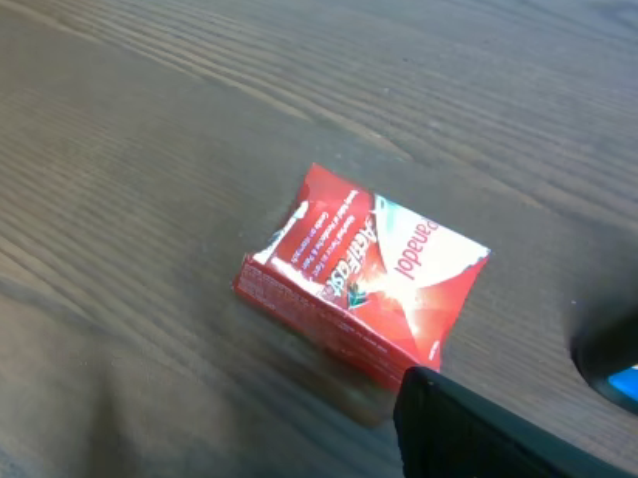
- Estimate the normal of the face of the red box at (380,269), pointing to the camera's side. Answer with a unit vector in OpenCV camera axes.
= x=0.28, y=-0.46, z=-0.84
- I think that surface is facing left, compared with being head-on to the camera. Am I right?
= no
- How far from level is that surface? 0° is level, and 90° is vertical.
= 8 degrees
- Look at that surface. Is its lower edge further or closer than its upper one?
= closer
